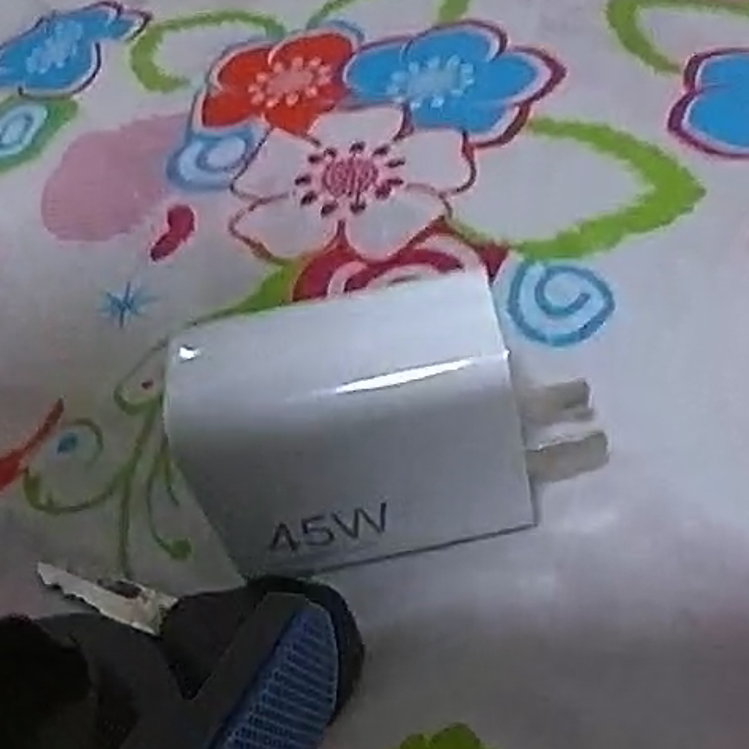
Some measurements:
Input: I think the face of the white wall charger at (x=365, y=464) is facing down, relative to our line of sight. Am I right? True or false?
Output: True
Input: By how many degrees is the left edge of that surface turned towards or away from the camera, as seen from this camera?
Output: Towards by 8 degrees
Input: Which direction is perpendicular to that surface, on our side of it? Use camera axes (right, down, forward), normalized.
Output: [0.09, 0.70, -0.71]
